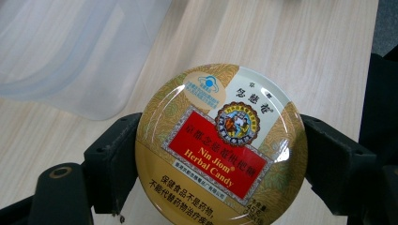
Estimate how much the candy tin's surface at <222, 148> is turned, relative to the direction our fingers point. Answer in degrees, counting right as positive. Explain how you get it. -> Normal (right, down, forward): (0.00, -0.09, -1.00)
Fingers: (0.00, -0.30, 0.95)
Result: 0
